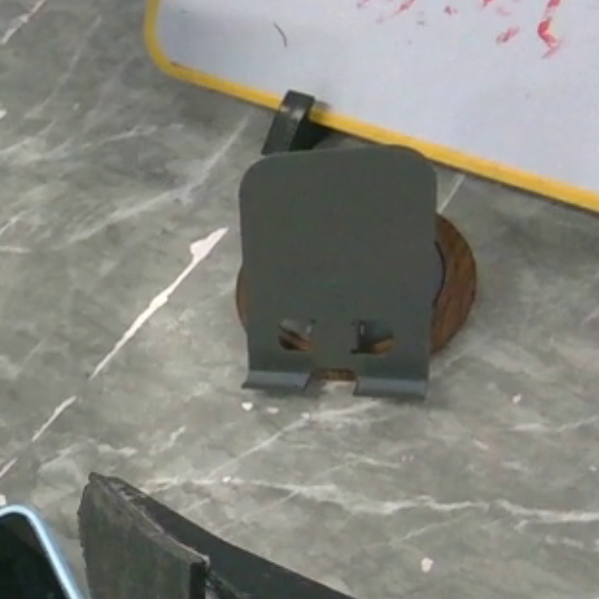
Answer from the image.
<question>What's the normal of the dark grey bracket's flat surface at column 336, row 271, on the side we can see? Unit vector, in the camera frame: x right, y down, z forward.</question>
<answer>[-0.16, 0.43, -0.89]</answer>
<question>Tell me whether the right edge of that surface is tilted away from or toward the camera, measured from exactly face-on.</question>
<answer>Toward the camera.</answer>
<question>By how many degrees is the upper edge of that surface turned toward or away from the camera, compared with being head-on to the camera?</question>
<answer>24° toward the camera.</answer>
